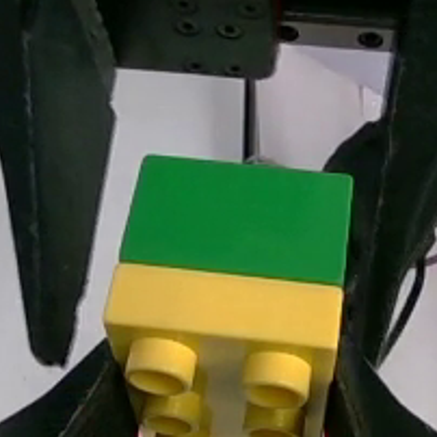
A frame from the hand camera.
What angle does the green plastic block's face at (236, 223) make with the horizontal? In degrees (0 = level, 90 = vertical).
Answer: 37 deg.
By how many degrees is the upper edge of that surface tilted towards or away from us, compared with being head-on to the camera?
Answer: 34 deg away.
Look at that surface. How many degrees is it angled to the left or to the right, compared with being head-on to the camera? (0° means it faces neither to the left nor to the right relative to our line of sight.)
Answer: 3 deg left.
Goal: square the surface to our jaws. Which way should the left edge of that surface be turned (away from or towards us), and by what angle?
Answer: Turn it 1 deg towards us.
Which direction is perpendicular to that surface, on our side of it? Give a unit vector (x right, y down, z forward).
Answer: [-0.06, -0.56, -0.82]
